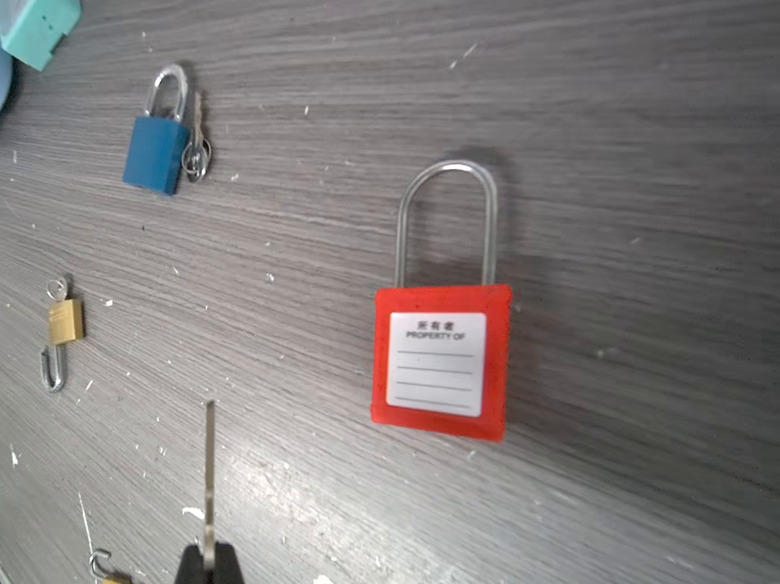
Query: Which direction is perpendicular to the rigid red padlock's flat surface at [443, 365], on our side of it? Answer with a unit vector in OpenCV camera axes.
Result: x=-0.24, y=-0.09, z=-0.97
